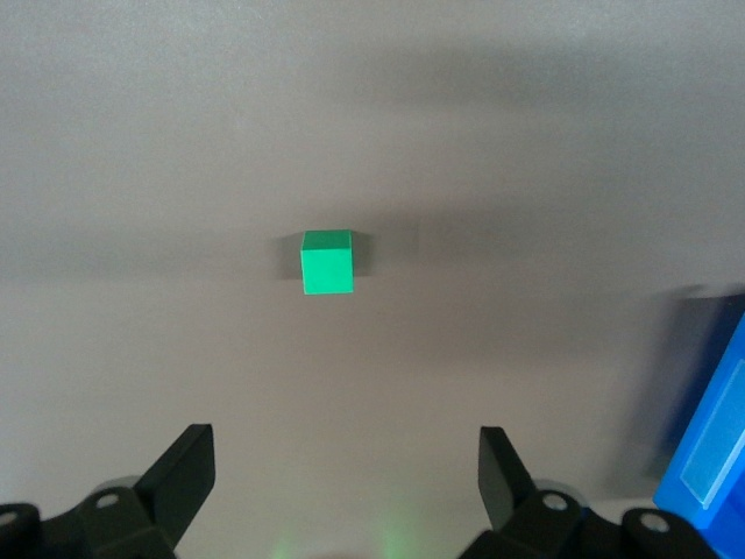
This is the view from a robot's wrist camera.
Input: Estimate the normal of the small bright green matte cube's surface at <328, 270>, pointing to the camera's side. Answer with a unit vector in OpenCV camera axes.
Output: x=0.01, y=0.48, z=-0.88
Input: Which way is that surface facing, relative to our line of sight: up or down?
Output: down
